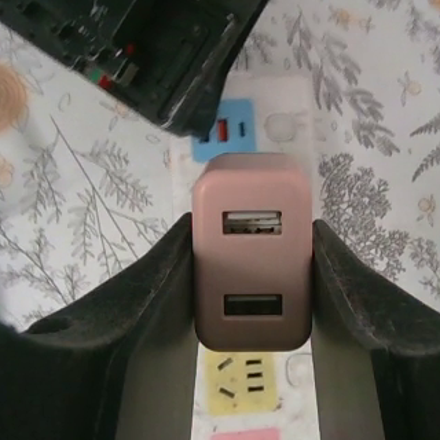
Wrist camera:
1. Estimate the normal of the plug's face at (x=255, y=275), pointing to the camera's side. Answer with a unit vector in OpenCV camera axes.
[-0.03, 0.19, -0.98]
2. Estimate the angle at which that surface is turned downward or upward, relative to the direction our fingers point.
45 degrees up
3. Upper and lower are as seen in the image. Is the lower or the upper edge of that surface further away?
Lower
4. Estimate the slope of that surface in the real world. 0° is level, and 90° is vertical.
17 degrees
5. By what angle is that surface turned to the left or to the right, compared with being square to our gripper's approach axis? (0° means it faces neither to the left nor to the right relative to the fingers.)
4 degrees right
